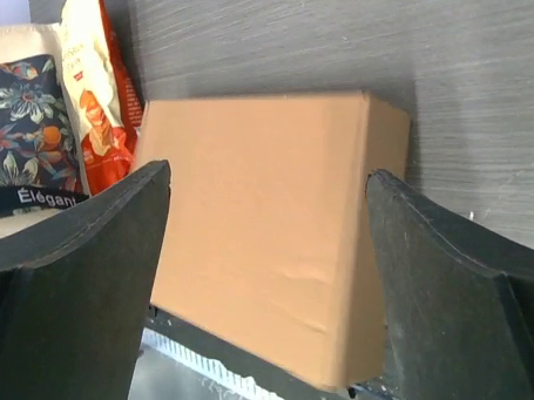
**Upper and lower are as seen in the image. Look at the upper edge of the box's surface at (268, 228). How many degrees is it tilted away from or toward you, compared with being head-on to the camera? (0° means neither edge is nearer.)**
2 deg away.

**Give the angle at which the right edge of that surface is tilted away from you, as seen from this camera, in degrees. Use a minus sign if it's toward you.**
-42

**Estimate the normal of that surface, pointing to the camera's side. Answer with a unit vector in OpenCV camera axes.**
(-0.67, -0.07, -0.74)

